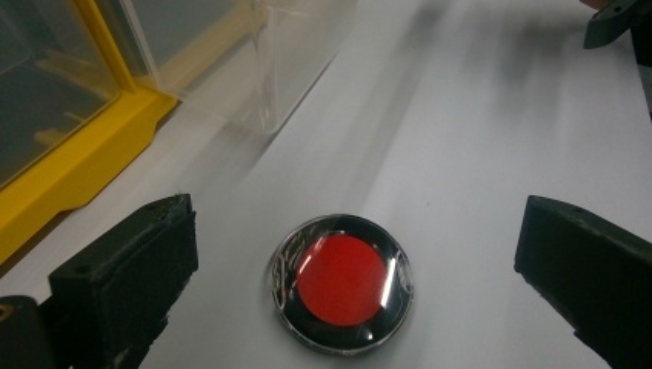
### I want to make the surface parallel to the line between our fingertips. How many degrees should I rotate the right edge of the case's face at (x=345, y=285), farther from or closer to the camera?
Turn it 4 degrees closer to the camera

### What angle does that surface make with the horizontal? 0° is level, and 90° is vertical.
2 degrees

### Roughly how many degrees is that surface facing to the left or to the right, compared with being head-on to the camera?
8 degrees right

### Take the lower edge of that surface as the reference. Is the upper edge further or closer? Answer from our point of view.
Further

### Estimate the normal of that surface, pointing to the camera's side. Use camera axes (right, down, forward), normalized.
[0.07, -0.55, -0.83]

